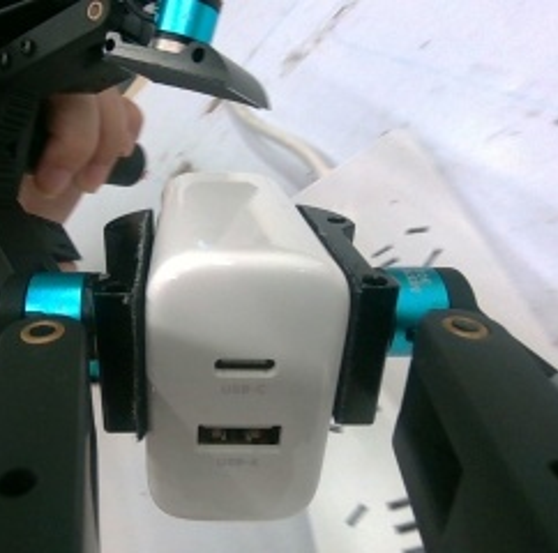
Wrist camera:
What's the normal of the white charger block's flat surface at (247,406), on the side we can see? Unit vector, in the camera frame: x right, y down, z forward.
(0.15, 0.37, -0.92)

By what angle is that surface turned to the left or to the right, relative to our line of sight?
right by 6 degrees

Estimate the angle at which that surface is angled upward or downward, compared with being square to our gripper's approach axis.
down by 4 degrees

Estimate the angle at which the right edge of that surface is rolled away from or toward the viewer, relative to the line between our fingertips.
toward by 2 degrees

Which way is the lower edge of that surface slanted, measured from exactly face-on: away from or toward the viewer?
away

